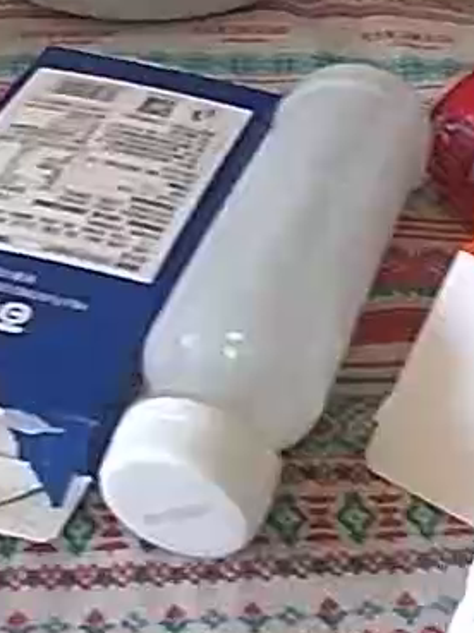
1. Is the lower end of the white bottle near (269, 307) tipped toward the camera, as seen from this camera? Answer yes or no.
Yes.
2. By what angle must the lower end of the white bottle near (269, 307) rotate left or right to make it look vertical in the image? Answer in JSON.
{"turn": "right", "degrees": 25}
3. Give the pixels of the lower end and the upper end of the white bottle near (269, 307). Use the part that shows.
(165, 551) and (388, 71)
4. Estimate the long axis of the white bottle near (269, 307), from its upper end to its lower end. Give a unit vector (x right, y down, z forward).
x=-0.33, y=0.69, z=-0.65
